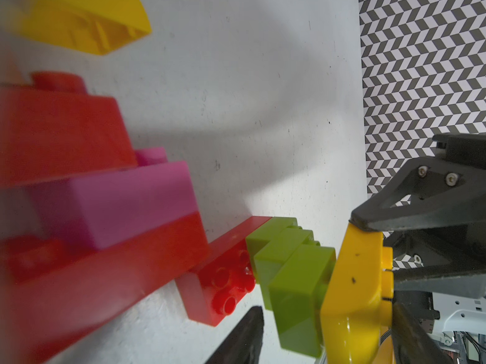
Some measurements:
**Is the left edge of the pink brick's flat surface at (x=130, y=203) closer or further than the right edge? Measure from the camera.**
closer

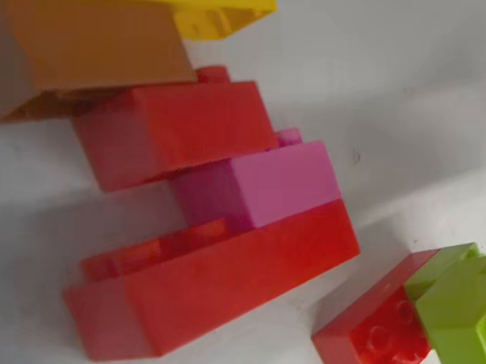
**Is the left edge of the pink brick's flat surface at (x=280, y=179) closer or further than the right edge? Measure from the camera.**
closer

